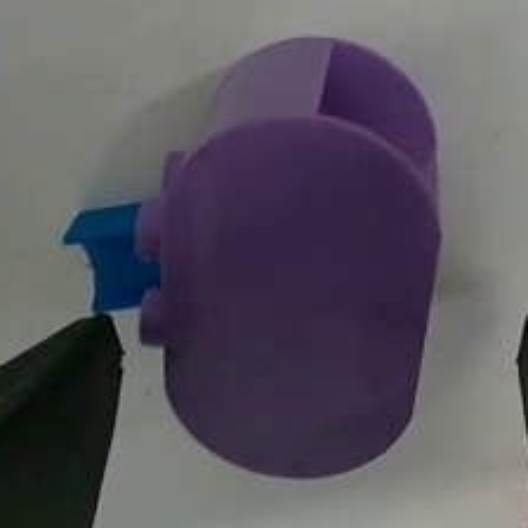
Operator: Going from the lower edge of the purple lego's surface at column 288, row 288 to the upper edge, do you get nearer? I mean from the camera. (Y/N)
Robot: Y
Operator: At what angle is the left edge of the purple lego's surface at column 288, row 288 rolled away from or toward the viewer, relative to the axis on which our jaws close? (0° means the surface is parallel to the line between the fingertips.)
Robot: 5° away.
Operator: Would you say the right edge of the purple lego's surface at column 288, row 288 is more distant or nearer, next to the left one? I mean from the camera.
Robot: Nearer.
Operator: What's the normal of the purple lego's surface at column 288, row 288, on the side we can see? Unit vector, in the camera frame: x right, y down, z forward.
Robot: x=-0.17, y=0.52, z=-0.84
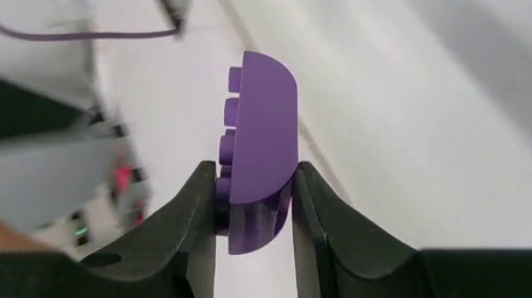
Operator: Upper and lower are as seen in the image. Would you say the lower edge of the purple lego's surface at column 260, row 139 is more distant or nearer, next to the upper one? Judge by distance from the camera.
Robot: Nearer.
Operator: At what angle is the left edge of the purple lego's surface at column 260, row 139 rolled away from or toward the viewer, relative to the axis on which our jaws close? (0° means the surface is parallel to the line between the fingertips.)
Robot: 7° toward.
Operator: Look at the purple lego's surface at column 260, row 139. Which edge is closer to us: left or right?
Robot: Left.
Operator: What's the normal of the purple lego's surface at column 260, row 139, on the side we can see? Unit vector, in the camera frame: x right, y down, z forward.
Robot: x=0.13, y=-0.57, z=-0.81
